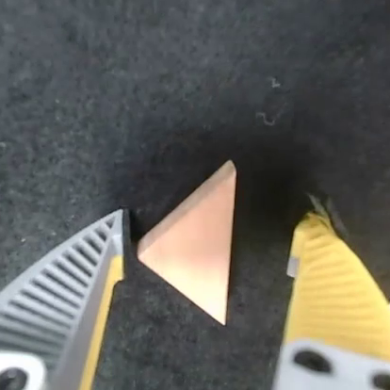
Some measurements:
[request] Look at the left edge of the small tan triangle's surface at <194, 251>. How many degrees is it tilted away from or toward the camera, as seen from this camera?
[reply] toward by 12°
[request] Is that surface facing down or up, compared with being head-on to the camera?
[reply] down
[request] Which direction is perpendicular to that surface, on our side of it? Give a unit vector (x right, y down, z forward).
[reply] x=0.16, y=0.51, z=-0.85
